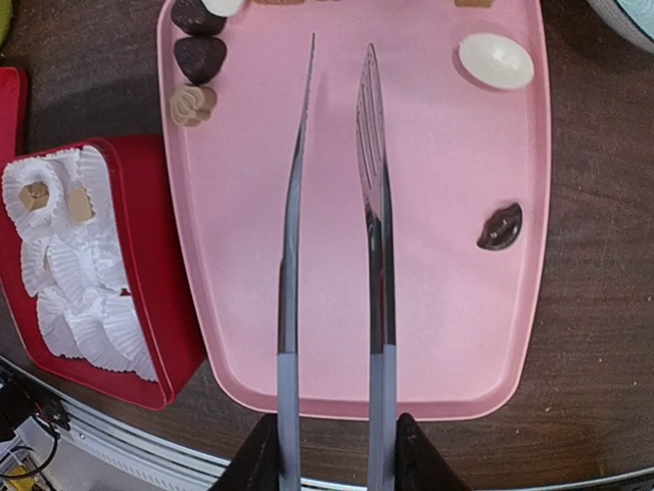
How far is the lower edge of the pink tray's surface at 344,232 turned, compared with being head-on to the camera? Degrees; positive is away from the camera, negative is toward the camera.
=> 16
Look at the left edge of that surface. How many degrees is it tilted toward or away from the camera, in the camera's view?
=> 8 degrees away.
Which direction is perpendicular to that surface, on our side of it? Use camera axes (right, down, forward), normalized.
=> [-0.18, 0.32, -0.93]
